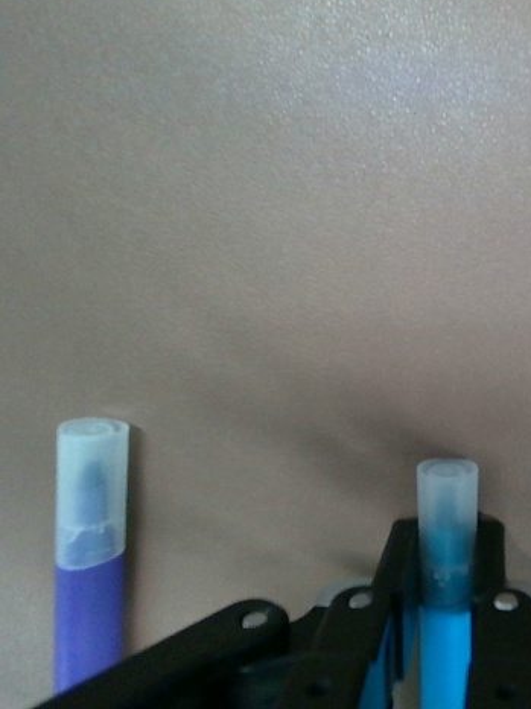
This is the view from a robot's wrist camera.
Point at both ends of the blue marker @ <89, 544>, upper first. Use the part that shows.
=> <92, 419> and <86, 684>
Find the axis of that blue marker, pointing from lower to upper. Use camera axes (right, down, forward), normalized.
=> (0.05, -0.99, -0.15)
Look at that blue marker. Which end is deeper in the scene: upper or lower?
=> The lower end
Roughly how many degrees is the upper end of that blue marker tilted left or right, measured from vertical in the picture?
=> 1° right
